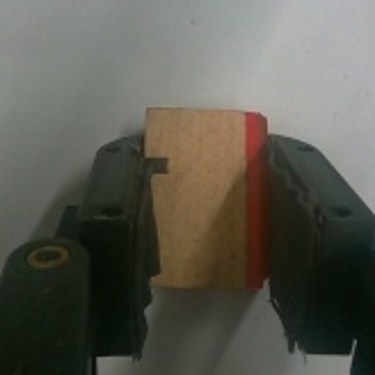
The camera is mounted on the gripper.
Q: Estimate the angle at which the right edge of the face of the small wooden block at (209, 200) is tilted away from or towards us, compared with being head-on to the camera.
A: Away by 5 degrees
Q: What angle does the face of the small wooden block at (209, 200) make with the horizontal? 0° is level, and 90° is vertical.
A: 2 degrees
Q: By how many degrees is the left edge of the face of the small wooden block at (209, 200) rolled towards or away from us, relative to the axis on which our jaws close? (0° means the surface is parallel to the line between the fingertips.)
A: Away by 1 degree
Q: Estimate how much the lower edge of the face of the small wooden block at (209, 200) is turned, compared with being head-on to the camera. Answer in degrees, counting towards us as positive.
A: 5
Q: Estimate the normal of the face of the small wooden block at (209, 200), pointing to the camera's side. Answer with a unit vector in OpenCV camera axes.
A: [0.05, -0.11, -0.99]
